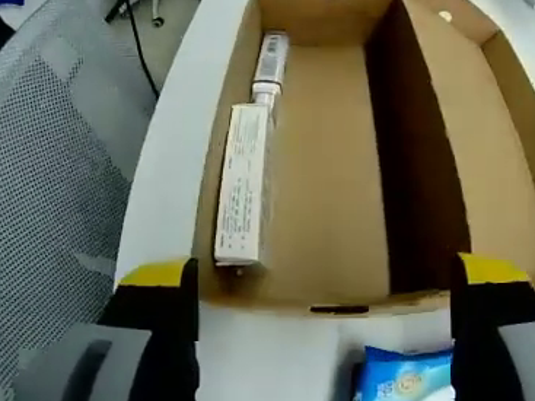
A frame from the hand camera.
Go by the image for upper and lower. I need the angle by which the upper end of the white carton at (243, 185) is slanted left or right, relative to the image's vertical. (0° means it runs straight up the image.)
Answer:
5° right
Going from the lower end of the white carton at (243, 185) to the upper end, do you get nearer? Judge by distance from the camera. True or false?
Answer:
false
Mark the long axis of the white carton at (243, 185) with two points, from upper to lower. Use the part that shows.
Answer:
(252, 103) and (238, 267)
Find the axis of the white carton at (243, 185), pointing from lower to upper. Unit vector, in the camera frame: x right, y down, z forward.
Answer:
[0.05, -0.93, 0.35]
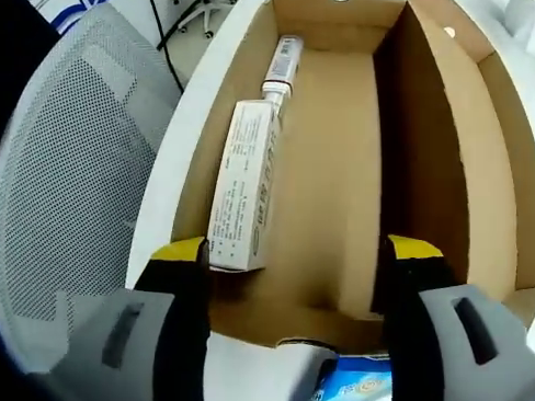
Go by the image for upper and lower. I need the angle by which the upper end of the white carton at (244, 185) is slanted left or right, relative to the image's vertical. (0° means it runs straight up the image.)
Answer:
8° right
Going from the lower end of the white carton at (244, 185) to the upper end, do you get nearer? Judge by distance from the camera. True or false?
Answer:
false
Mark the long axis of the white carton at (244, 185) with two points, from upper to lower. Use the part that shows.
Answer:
(258, 99) and (234, 271)
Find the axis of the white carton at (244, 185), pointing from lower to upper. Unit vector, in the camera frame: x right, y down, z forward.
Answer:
[0.11, -0.98, 0.16]
